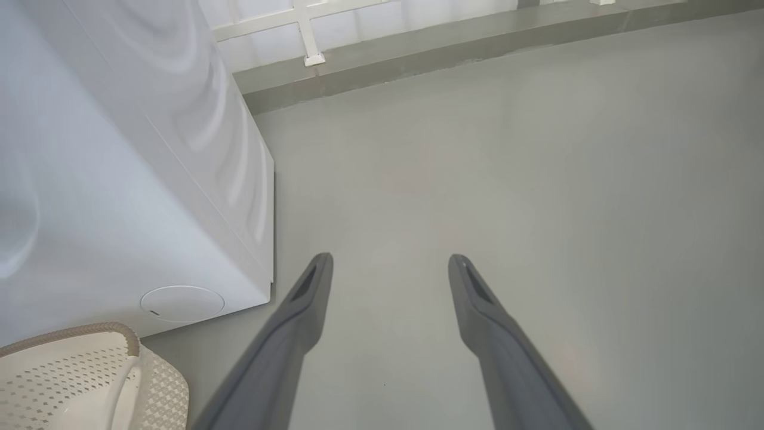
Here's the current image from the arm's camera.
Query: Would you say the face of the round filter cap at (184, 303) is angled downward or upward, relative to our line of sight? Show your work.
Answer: Normal (right, down, forward): (0.23, 0.68, -0.70)
Result: down
